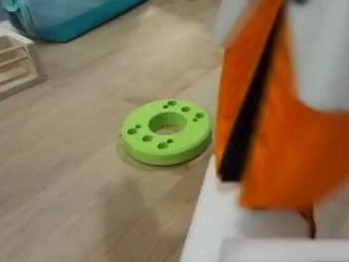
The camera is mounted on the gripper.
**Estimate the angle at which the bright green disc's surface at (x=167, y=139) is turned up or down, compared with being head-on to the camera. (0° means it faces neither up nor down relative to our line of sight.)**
up by 47 deg

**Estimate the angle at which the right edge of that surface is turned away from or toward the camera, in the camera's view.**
toward by 8 deg

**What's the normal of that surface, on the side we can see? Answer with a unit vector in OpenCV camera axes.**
x=-0.08, y=-0.74, z=-0.67

